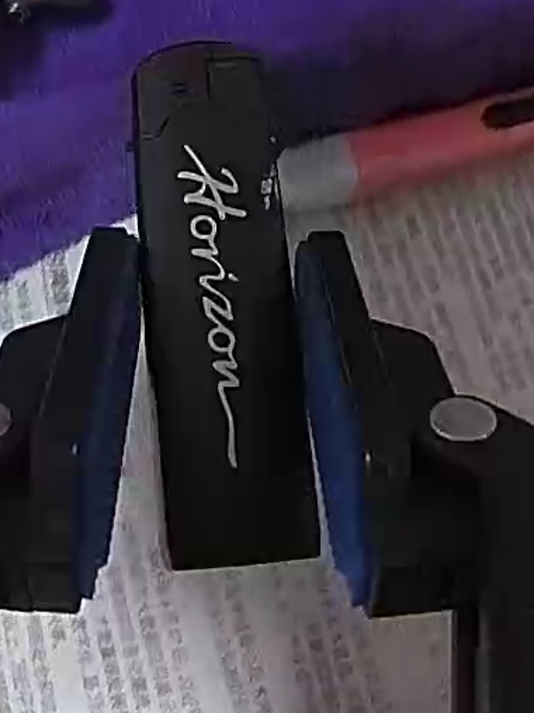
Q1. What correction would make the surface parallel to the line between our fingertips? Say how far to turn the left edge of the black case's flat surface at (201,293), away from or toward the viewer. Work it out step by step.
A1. Normal (right, down, forward): [0.05, -0.26, -0.97]
Line between the fingertips: [1.00, -0.01, 0.07]
Result: turn it 1° toward the viewer

